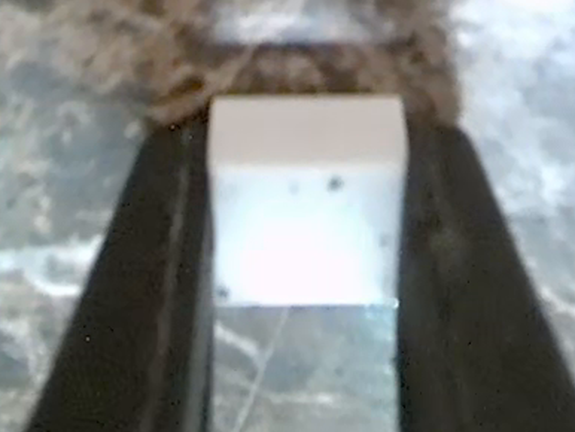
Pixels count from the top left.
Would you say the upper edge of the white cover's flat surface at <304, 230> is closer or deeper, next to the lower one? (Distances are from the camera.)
closer
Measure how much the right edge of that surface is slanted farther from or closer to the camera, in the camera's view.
0 degrees
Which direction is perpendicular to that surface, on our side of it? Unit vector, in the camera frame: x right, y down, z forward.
x=-0.02, y=0.72, z=-0.70
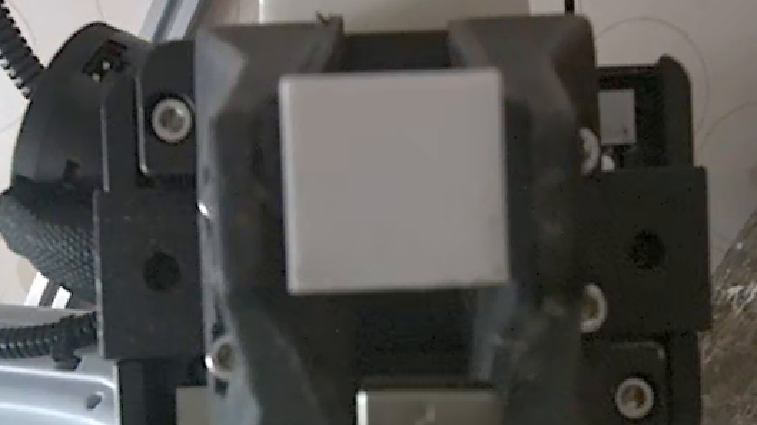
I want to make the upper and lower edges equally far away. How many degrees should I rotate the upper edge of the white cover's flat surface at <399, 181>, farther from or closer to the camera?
turn it closer to the camera by 4 degrees
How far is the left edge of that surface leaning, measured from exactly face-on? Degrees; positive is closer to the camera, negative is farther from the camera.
-1
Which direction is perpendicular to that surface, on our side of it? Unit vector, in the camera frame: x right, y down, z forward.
x=-0.03, y=-0.05, z=-1.00
